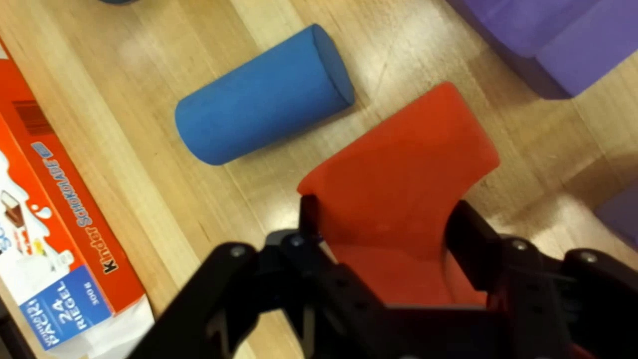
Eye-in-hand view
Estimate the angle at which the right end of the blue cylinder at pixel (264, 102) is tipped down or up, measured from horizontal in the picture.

28 degrees up

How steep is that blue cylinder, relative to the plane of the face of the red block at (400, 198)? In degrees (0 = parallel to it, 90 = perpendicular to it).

12 degrees

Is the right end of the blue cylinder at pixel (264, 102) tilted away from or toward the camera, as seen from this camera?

toward the camera

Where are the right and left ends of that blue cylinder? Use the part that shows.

(342, 60) and (185, 145)

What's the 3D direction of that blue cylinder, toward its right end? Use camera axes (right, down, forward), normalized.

(0.86, -0.36, -0.36)

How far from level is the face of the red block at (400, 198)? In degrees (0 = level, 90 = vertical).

12 degrees

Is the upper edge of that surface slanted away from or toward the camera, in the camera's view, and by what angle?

7 degrees toward the camera

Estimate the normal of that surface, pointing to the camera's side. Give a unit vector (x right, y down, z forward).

(-0.14, 0.08, -0.99)

